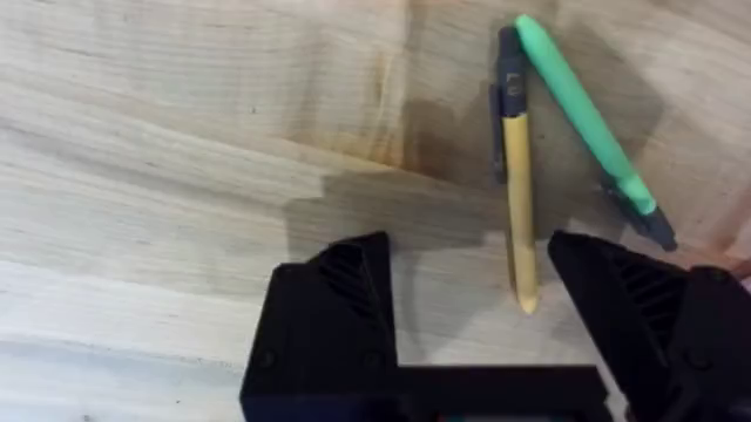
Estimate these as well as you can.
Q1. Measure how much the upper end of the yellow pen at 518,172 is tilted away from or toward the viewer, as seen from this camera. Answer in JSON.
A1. {"direction": "toward", "degrees": 32}

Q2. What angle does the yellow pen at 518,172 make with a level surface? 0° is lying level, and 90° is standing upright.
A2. 1°

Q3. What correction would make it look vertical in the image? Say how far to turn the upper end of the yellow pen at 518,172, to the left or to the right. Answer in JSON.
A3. {"turn": "right", "degrees": 4}

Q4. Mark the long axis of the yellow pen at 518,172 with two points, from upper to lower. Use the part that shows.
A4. 507,26 and 528,312

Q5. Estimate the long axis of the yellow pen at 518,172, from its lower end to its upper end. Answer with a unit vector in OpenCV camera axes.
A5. [-0.24, -0.83, -0.51]

